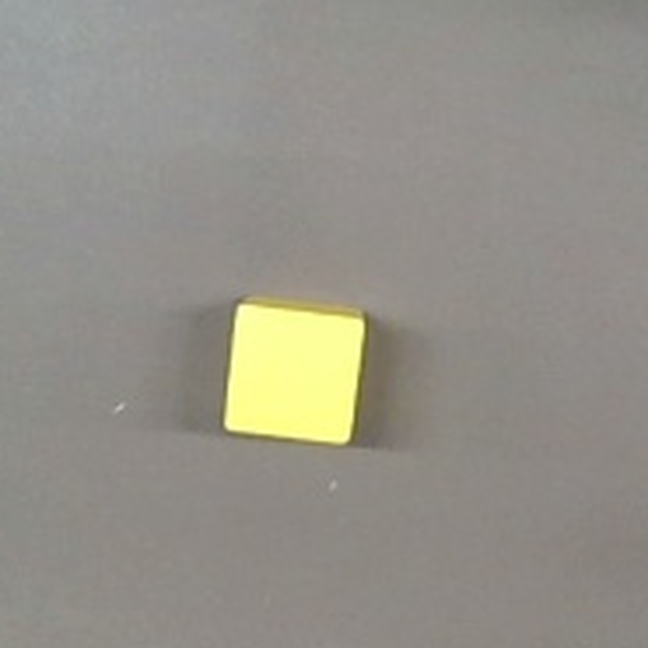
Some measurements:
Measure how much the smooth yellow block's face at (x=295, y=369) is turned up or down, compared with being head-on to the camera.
Down by 5 deg.
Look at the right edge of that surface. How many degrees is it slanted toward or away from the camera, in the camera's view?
Toward the camera by 1 deg.
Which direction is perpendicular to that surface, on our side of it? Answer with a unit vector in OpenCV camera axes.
x=0.01, y=0.06, z=-1.00
